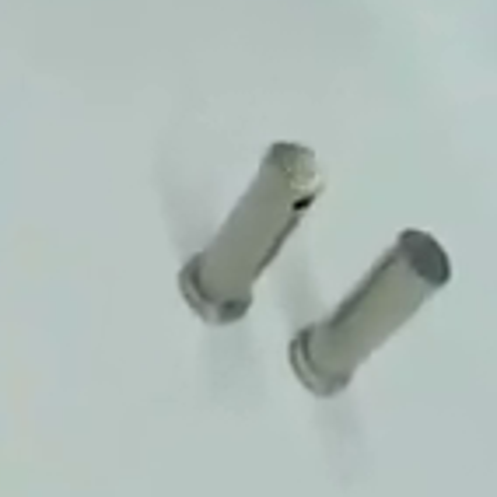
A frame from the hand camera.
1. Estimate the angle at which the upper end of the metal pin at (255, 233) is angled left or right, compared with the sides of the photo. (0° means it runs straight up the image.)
33° right
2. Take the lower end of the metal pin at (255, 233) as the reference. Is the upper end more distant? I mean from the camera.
no
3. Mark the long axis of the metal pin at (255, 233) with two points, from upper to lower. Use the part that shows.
(308, 150) and (199, 315)
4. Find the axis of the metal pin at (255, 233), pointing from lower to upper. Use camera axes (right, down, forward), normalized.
[0.43, -0.61, -0.67]
